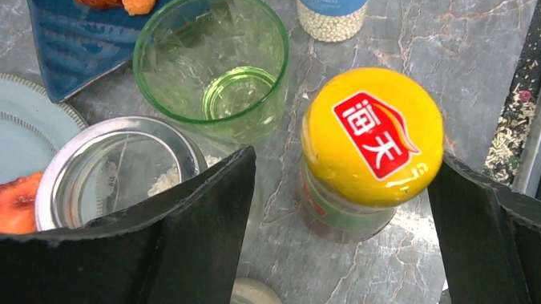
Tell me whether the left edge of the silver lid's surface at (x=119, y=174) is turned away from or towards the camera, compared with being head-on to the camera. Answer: away
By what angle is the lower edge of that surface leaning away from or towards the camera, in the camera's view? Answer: towards by 6°
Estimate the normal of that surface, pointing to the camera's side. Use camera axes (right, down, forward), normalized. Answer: (-0.12, -0.14, -0.98)
